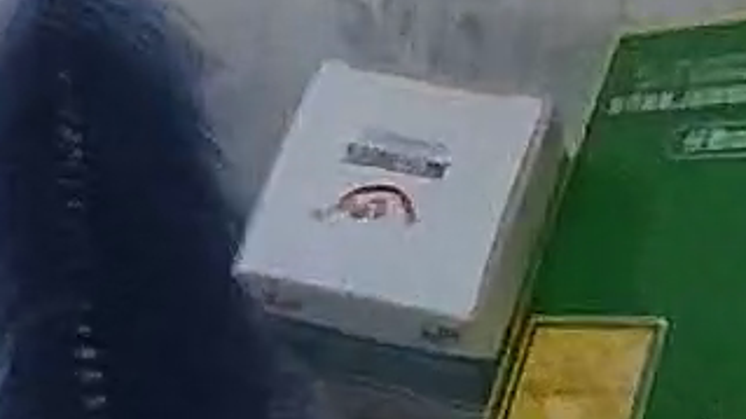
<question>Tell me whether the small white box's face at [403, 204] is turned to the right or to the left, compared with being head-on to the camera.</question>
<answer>To the left</answer>
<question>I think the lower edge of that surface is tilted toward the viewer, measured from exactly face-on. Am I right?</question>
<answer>Yes</answer>
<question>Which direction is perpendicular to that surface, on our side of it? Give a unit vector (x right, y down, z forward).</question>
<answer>[-0.28, -0.44, -0.85]</answer>
